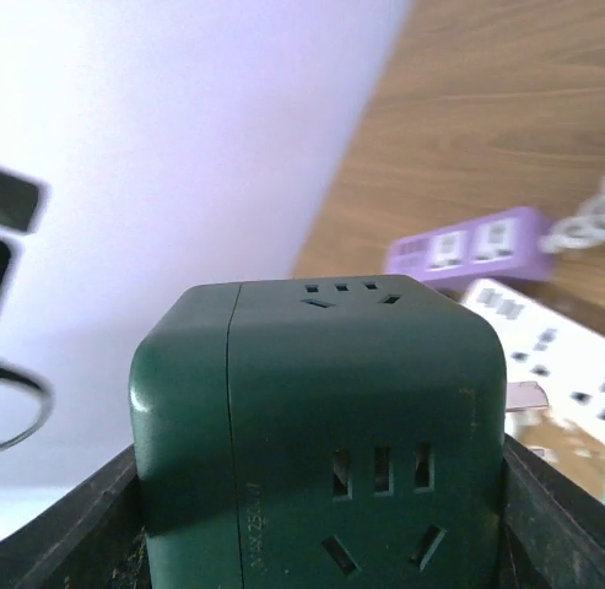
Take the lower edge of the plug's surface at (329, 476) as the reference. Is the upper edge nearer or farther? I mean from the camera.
nearer

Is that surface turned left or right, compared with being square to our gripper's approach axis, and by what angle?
7 deg right

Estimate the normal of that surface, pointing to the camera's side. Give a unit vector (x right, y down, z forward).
(0.07, 0.12, -0.99)

